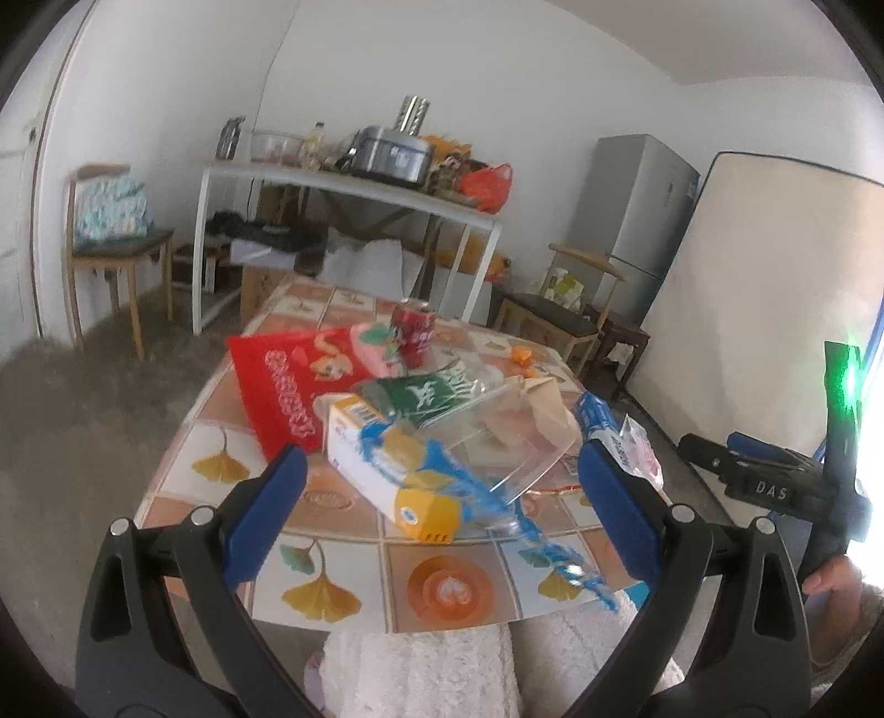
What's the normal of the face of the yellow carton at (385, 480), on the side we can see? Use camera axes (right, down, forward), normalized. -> [-0.59, 0.23, -0.77]
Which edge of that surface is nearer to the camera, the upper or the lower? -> upper
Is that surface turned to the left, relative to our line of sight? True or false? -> true
